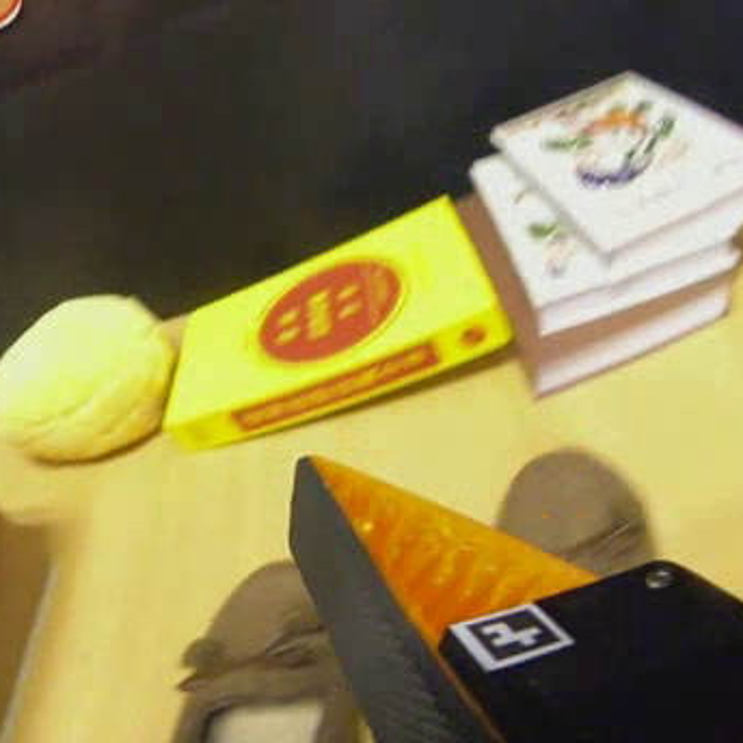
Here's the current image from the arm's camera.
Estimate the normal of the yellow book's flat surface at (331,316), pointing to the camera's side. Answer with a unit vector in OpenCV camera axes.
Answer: [-0.38, -0.64, -0.66]
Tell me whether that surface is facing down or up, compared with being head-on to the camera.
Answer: Up
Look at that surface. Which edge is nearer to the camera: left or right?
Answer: Right
